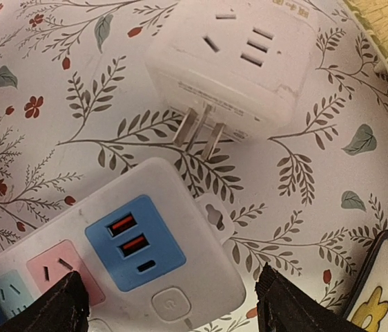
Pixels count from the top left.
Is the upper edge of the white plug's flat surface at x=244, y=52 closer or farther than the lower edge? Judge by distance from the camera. farther
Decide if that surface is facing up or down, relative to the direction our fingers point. up
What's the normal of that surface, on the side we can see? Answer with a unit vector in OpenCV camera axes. [0.00, -0.07, -1.00]
